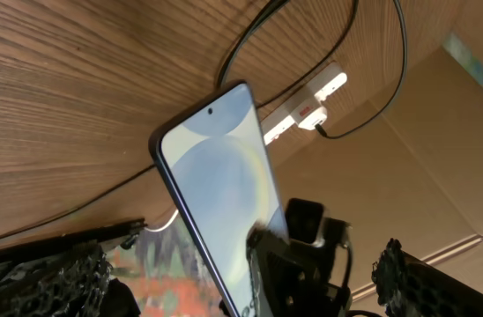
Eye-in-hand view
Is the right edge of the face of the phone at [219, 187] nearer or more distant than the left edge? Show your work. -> Normal (right, down, forward): x=0.74, y=0.11, z=-0.67
Result: more distant
